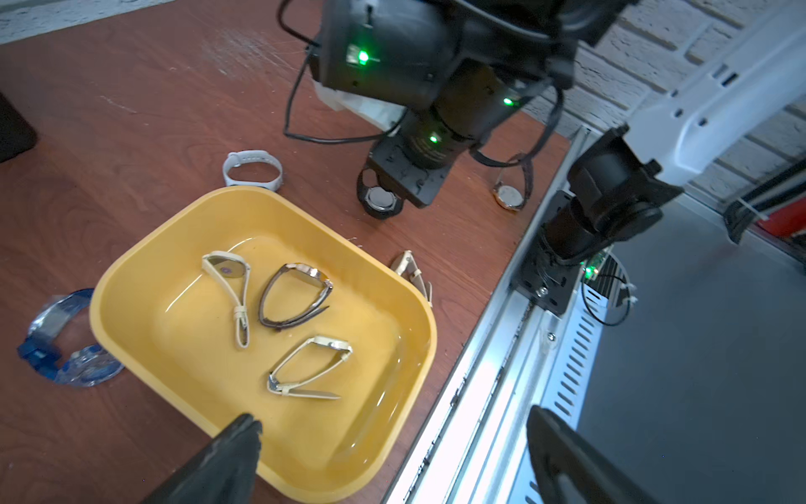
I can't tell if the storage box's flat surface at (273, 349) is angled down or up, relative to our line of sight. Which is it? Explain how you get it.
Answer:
Normal (right, down, forward): x=0.21, y=-0.50, z=-0.84
Result: Up
